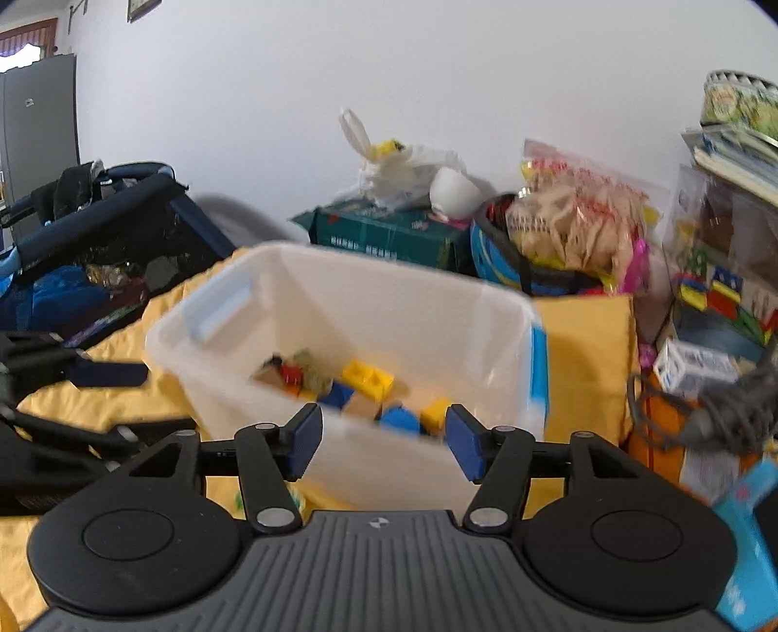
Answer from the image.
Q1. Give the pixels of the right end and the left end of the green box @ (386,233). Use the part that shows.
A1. (480,256) and (292,215)

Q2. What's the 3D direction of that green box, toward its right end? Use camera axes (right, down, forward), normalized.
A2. (0.89, 0.29, -0.36)

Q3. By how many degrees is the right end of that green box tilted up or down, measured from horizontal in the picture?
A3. 12° down

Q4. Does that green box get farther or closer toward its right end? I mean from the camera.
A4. closer

